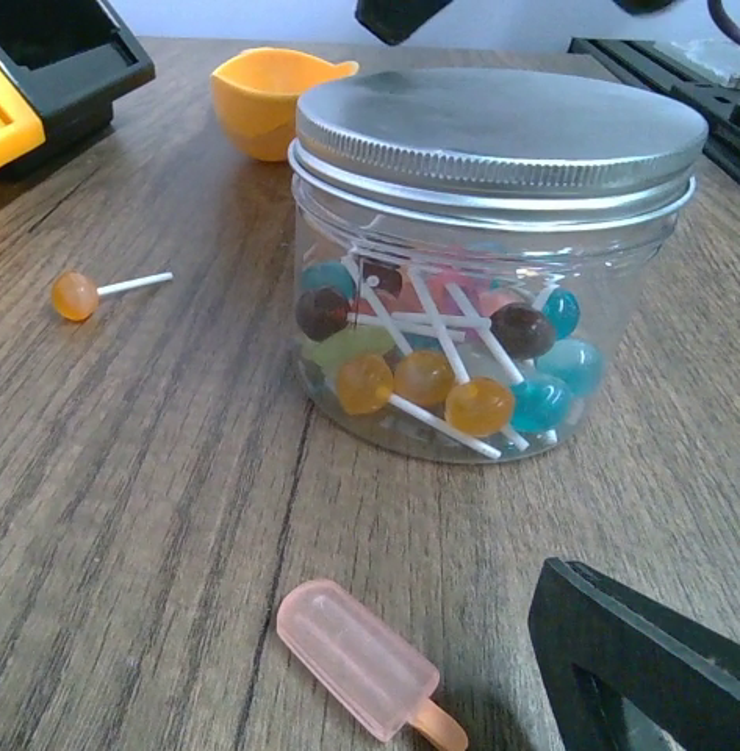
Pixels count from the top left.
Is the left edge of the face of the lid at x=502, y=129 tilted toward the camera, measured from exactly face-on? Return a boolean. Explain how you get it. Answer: Normal (right, down, forward): [0.09, -0.79, -0.61]
Result: true
